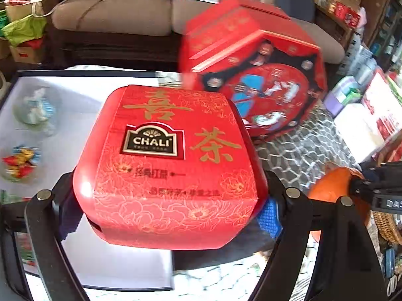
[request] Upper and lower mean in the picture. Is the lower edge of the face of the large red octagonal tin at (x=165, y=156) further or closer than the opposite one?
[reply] closer
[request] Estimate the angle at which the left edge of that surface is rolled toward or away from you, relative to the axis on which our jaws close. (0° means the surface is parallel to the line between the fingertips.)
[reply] toward by 4 degrees
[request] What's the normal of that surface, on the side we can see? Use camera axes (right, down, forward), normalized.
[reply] (0.20, -0.61, -0.77)
